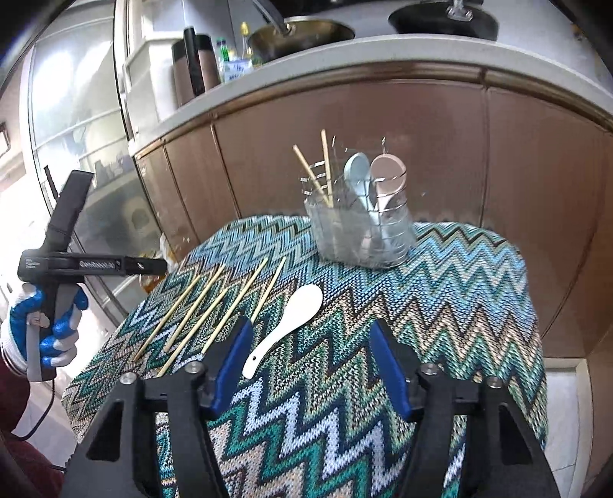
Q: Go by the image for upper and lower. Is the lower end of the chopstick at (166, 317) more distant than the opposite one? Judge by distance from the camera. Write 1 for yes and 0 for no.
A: 0
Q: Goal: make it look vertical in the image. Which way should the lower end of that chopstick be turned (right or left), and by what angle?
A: Turn it right by 37 degrees.
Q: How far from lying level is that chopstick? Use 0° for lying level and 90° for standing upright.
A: 0 degrees.
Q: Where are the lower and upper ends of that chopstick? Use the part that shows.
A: (134, 361) and (201, 274)
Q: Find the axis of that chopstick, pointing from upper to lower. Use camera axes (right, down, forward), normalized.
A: (-0.29, 0.56, -0.78)
